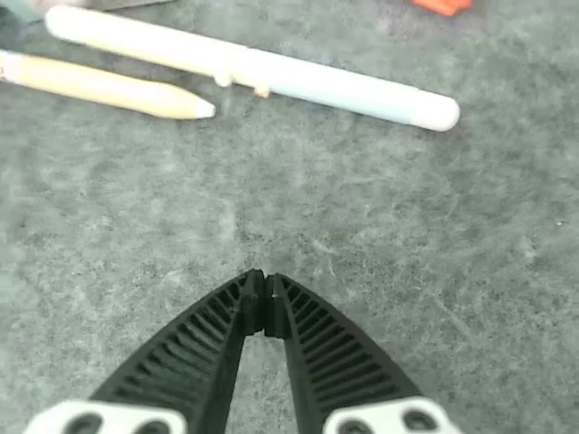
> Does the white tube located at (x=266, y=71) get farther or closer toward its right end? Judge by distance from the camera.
Closer
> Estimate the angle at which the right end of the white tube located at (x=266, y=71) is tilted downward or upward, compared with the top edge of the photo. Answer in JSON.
{"direction": "down", "degrees": 14}
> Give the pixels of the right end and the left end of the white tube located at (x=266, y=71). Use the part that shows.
(x=458, y=119) and (x=45, y=16)
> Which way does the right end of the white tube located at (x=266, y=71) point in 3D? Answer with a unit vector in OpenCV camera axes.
[0.96, 0.27, -0.10]
